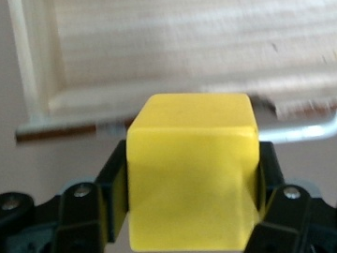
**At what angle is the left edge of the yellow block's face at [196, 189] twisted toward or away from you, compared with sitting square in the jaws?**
away from me by 1°

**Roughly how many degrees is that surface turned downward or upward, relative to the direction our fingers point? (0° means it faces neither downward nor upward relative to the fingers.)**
upward by 5°

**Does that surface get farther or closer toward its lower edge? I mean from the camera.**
farther

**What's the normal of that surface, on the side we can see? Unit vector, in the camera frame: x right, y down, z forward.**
(-0.15, 0.28, -0.95)

